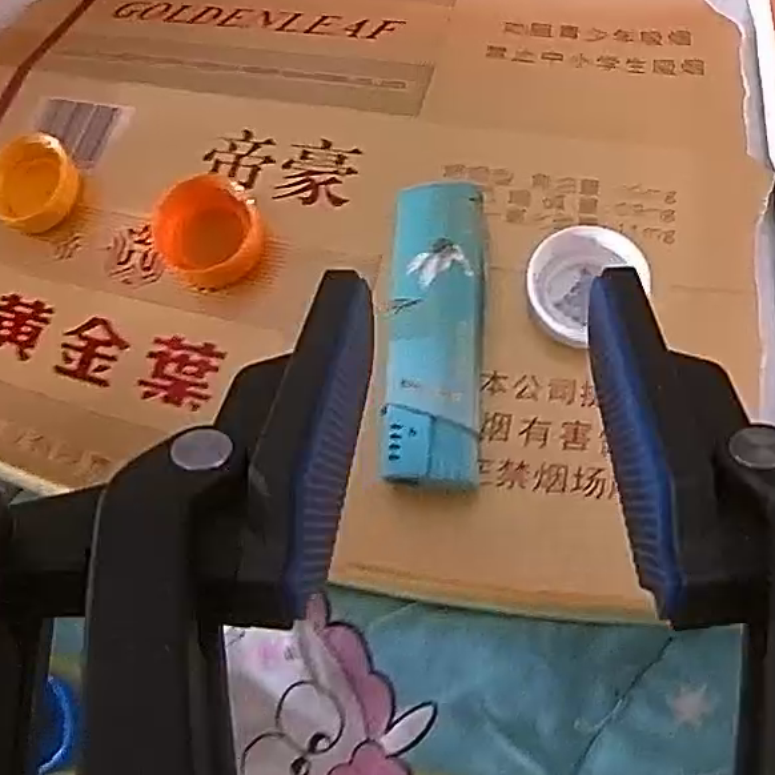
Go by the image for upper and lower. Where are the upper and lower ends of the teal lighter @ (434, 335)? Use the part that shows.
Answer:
(443, 180) and (427, 490)
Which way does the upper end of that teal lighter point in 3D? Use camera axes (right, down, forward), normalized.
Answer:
x=0.08, y=-0.93, z=0.35
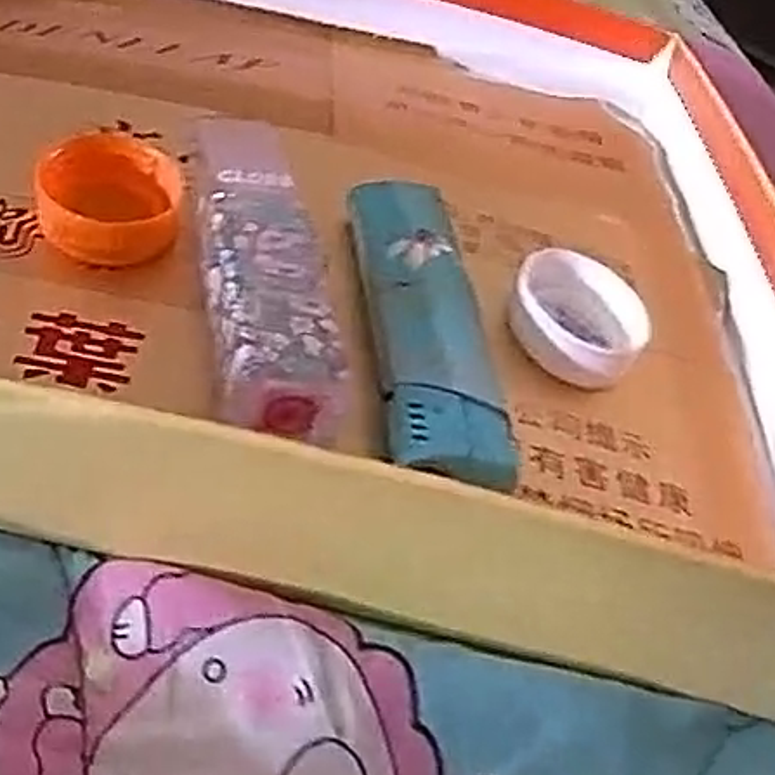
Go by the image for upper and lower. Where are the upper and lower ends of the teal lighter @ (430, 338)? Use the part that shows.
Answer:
(387, 178) and (465, 500)
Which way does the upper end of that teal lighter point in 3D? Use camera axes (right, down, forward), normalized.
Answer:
x=-0.12, y=-0.72, z=0.69
